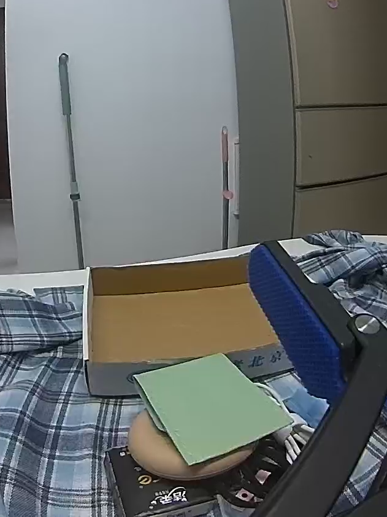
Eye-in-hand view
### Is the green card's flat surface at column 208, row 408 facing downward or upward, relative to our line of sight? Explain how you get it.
Normal (right, down, forward): [0.02, -0.93, -0.36]
Result: upward

